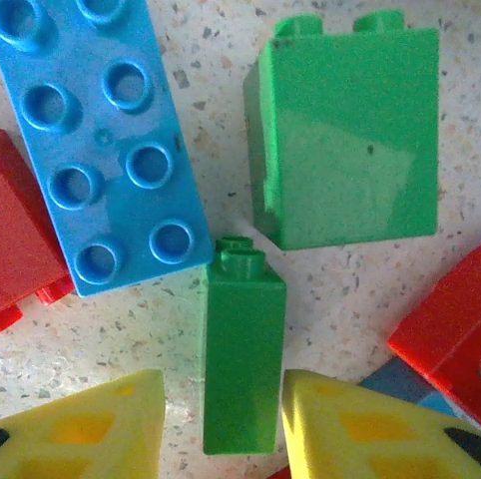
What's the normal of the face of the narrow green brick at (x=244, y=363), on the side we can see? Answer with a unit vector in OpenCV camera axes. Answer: (0.17, 0.19, -0.97)
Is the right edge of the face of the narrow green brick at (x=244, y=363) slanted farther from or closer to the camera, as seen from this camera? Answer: Farther from the camera.
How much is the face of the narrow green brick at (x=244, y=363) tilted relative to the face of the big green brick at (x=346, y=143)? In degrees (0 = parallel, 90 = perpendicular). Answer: 3°.
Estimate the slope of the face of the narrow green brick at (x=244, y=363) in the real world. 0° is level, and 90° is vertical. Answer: 2°.
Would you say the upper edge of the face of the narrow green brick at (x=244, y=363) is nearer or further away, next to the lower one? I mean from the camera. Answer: Nearer.
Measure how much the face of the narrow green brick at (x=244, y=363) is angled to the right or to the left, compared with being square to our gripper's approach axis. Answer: To the right by 7°.
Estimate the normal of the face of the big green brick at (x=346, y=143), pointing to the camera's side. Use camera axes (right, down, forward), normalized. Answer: (0.15, 0.15, -0.98)
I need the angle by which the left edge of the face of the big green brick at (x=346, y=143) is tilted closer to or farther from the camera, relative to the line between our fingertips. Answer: Closer to the camera by 6°.
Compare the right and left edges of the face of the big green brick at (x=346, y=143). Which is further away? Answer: The right edge.
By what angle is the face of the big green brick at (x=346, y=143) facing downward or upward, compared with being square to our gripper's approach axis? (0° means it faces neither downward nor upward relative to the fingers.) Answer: Upward by 17°.
